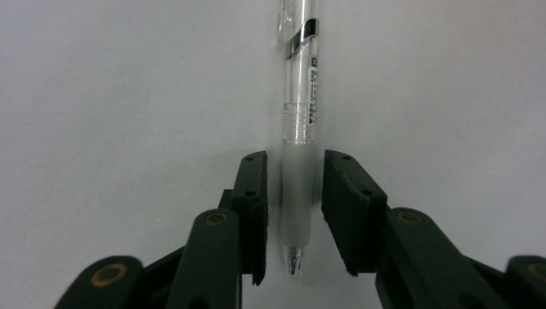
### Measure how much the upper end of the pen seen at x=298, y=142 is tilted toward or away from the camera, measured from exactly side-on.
Toward by 5 deg

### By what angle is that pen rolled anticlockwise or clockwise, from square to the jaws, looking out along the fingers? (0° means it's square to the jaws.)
Clockwise by 2 deg

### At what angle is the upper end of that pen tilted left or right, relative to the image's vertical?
Right by 2 deg

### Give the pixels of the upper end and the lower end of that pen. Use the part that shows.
x=304, y=0 and x=293, y=278

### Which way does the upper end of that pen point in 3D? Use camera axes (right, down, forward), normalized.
(0.03, -0.99, -0.12)

